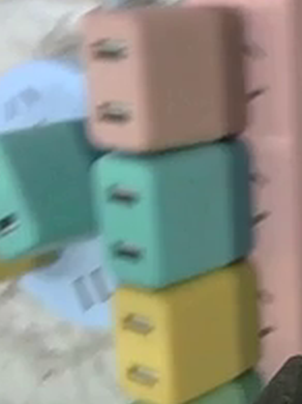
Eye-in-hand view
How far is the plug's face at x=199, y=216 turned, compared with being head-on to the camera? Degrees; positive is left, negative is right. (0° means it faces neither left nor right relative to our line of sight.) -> -43
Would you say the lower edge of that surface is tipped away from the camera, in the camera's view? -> Yes
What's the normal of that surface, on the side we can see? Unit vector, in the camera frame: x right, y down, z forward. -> (0.64, 0.15, -0.76)
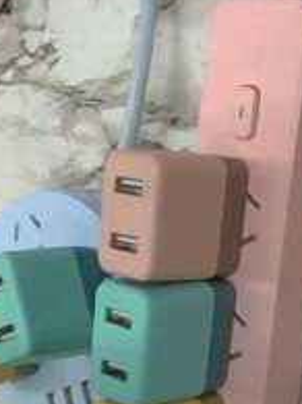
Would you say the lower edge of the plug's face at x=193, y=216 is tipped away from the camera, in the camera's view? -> Yes
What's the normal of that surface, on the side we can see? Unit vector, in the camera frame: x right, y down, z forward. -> (0.69, 0.12, -0.72)
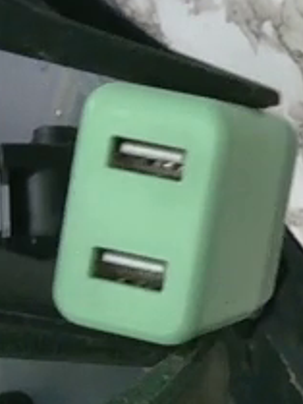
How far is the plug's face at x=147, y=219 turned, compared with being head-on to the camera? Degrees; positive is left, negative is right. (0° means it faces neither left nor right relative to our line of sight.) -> 25
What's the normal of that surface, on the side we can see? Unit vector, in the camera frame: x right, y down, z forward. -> (-0.41, 0.02, -0.91)
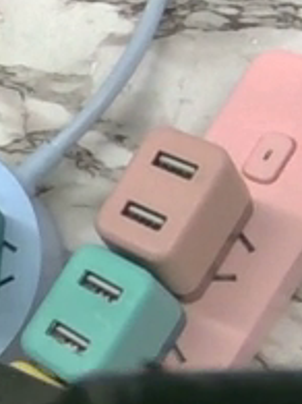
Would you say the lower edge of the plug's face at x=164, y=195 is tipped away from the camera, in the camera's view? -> No
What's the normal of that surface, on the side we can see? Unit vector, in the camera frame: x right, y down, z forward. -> (-0.17, -0.35, -0.92)
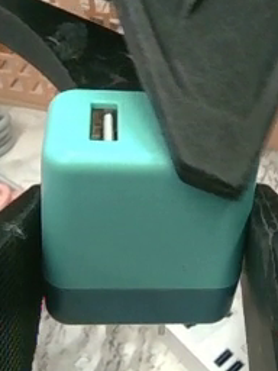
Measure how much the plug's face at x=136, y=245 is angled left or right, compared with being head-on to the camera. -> Left by 3°
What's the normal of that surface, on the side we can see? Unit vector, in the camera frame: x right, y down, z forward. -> (-0.04, 0.61, -0.79)
